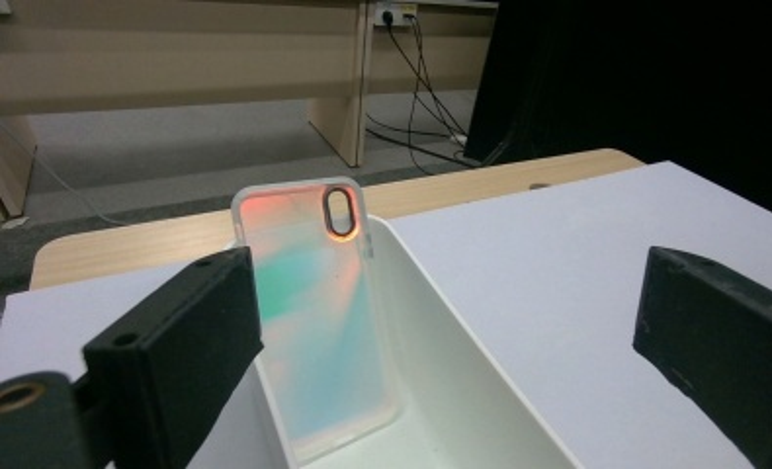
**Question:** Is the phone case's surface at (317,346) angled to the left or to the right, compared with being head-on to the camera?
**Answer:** Right

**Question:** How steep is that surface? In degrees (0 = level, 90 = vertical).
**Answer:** 51 degrees

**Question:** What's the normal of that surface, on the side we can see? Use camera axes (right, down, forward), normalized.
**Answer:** [0.46, -0.07, -0.89]

